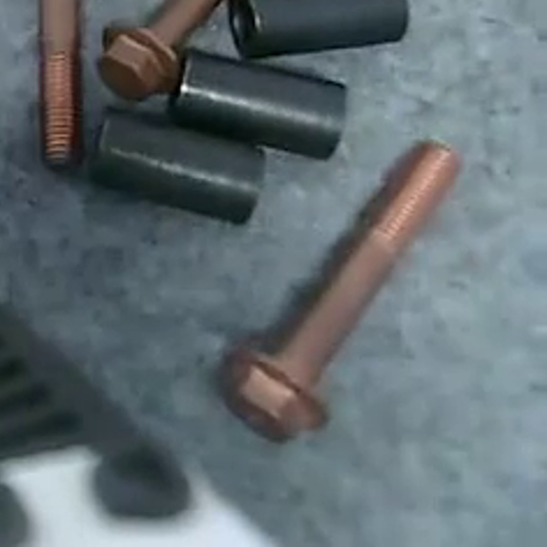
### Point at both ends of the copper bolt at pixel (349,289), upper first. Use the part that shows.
(444,145) and (255,430)

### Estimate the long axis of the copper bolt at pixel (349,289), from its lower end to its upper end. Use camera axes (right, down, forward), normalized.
x=0.50, y=-0.72, z=0.49

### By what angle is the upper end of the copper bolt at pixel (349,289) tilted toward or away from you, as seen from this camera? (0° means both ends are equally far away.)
31 degrees away from me

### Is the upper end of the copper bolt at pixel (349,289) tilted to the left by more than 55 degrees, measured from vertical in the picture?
No

